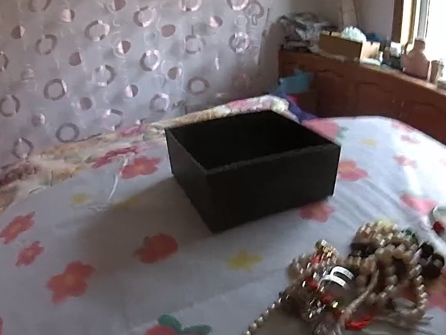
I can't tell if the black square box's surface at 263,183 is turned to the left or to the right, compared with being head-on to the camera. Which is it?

Right.

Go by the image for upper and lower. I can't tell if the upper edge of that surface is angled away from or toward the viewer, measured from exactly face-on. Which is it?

Toward.

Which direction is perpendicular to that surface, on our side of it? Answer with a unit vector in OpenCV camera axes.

x=0.40, y=0.39, z=-0.83

